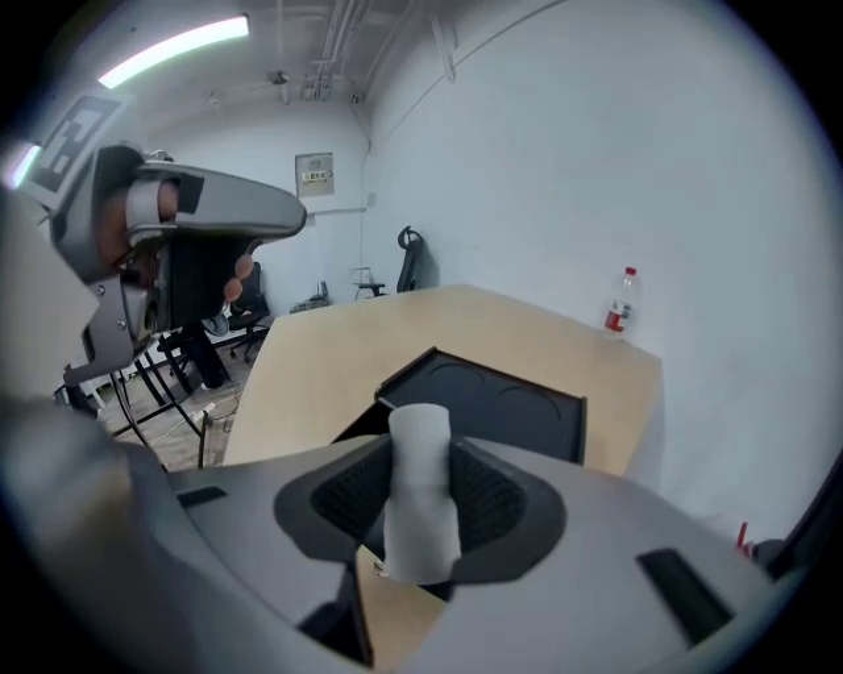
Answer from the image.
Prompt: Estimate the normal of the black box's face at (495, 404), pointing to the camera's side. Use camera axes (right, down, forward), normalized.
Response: x=-0.04, y=-0.87, z=-0.49

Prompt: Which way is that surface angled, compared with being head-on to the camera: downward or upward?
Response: up

